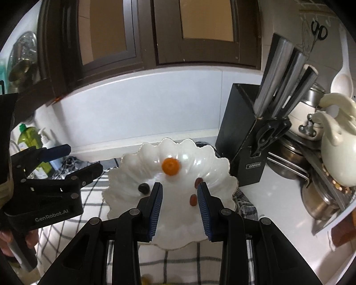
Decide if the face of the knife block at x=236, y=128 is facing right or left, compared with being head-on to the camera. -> left
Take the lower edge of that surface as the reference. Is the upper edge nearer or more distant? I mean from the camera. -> nearer
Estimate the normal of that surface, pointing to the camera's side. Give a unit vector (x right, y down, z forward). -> (-0.99, 0.11, -0.02)
